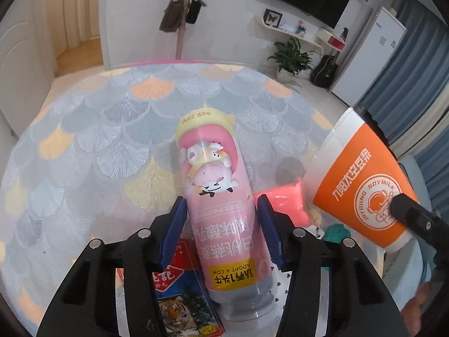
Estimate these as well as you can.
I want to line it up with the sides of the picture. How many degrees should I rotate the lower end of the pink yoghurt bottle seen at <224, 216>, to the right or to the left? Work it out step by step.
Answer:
Ends: lower <251, 319>; upper <199, 109>
Result: turn it to the left by 14 degrees
